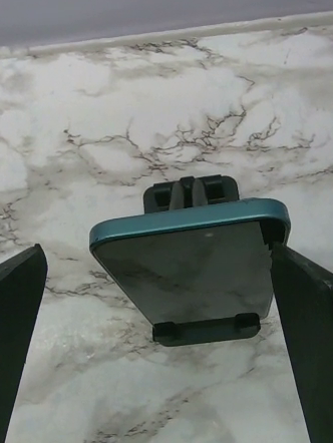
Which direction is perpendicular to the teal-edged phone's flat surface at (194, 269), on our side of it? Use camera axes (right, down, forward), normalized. [0.09, 0.88, -0.46]
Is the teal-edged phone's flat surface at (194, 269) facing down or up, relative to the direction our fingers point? Down
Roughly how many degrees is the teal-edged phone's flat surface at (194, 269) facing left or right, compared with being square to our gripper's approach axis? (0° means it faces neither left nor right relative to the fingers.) Right by 5°
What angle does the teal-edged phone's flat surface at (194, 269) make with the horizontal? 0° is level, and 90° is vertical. 77°
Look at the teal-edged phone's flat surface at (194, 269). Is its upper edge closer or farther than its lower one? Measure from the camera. Closer
